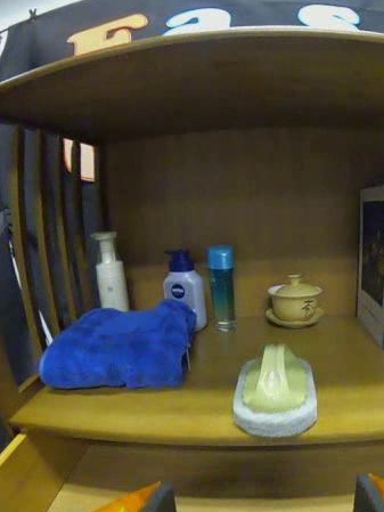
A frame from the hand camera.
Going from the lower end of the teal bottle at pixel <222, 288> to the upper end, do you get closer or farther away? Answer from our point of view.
closer

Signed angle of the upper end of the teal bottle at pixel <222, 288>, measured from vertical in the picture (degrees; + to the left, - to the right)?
4

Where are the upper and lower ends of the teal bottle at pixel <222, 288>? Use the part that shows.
<219, 245> and <225, 331>

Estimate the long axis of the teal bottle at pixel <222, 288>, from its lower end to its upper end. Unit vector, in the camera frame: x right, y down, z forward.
x=-0.09, y=-0.97, z=-0.24

